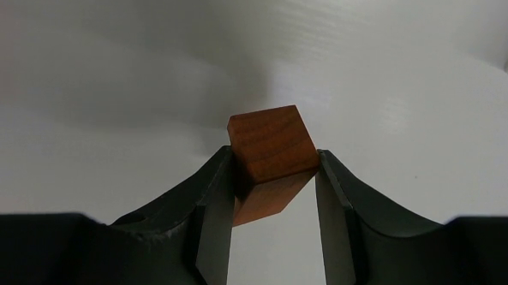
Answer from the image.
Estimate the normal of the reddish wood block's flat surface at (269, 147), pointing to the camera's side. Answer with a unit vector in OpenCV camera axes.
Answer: (0.09, -0.55, -0.83)
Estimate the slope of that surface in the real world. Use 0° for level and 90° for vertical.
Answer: 73 deg
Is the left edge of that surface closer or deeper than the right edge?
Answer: closer
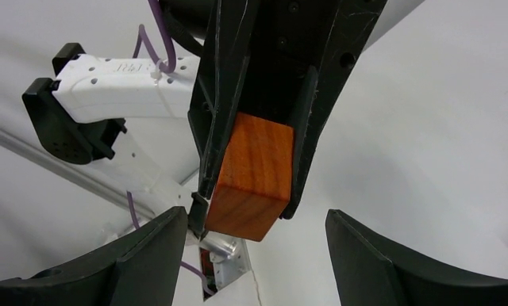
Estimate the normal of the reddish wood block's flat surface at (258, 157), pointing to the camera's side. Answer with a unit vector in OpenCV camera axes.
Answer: (0.23, -0.57, -0.79)
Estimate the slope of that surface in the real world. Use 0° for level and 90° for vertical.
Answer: 53 deg
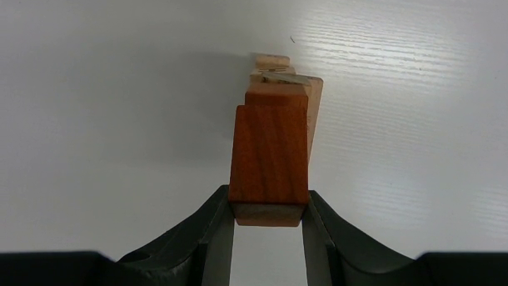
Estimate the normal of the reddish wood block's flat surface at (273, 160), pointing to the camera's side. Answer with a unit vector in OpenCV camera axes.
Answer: (0.01, -0.41, -0.91)
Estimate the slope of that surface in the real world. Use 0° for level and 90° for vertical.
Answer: 44 deg
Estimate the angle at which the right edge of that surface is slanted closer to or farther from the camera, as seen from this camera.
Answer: 4 deg farther
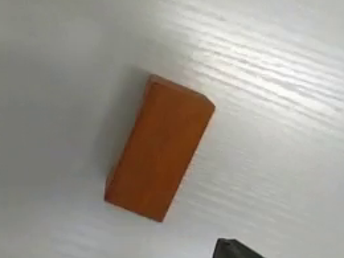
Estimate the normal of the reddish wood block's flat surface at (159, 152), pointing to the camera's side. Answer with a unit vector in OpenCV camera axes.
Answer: (0.07, 0.22, -0.97)
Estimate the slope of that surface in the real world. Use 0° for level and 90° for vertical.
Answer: 2 deg
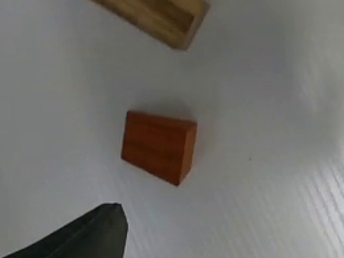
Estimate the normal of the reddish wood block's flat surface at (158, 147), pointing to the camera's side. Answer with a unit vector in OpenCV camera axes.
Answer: (-0.76, -0.07, -0.65)
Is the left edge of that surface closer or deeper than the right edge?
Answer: deeper
